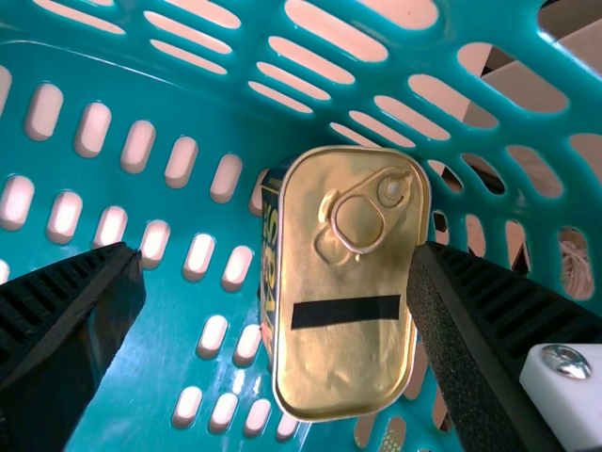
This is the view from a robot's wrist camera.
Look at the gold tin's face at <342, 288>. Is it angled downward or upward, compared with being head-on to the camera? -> downward
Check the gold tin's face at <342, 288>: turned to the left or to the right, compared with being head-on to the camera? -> to the right
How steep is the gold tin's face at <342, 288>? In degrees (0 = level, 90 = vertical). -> 2 degrees
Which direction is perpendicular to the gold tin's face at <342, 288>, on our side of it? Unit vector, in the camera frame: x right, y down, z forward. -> [0.23, 0.17, -0.96]
